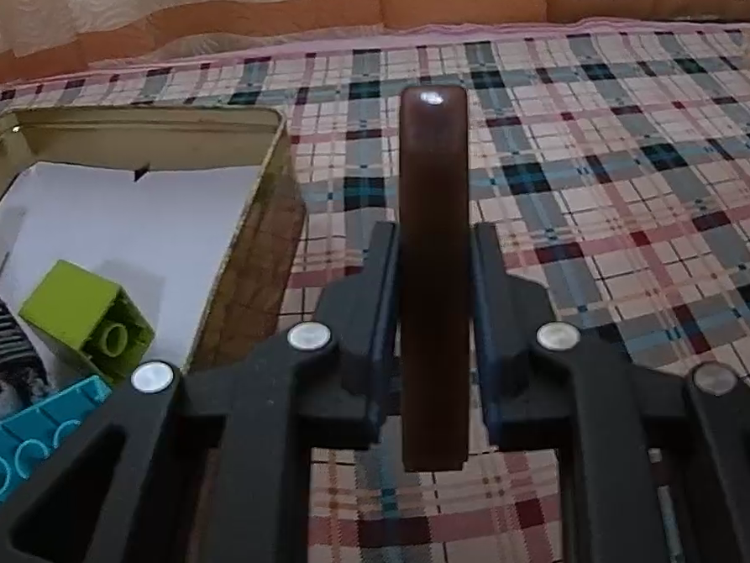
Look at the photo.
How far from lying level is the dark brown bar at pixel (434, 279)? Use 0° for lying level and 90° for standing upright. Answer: 48°
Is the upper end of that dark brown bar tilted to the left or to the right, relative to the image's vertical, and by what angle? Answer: 0°
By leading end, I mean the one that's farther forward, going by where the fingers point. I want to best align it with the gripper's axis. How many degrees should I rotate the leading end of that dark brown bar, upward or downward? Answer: Turn it down by 64°
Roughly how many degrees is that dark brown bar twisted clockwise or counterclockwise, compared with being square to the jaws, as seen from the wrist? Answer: 0°
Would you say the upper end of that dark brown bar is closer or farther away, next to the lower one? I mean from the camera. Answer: Closer
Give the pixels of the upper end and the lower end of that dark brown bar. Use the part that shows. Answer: (434, 86) and (434, 471)
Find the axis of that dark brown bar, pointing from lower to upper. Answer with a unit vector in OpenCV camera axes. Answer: x=0.00, y=-0.99, z=-0.15
